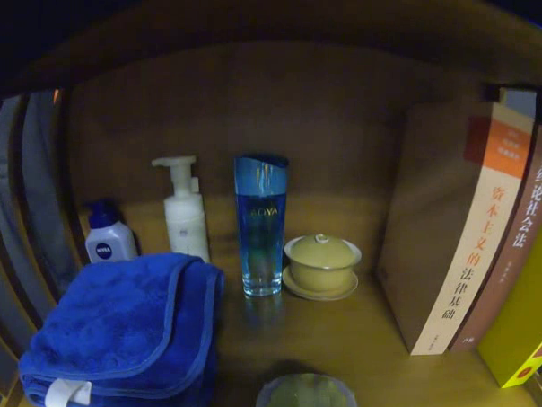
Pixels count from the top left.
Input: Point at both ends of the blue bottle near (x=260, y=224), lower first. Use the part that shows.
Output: (x=261, y=295) and (x=262, y=154)
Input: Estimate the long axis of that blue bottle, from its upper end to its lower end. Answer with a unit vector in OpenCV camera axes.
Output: x=-0.02, y=0.93, z=0.38
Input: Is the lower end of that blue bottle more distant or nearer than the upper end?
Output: More distant
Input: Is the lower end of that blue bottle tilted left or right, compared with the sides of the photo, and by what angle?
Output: 0°
